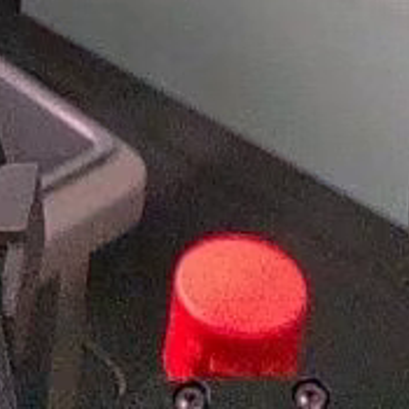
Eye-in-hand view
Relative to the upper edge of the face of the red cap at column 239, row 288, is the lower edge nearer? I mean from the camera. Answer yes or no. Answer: yes
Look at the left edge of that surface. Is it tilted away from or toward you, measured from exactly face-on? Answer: toward me
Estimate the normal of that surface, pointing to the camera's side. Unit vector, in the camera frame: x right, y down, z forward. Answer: [0.14, -0.72, -0.68]
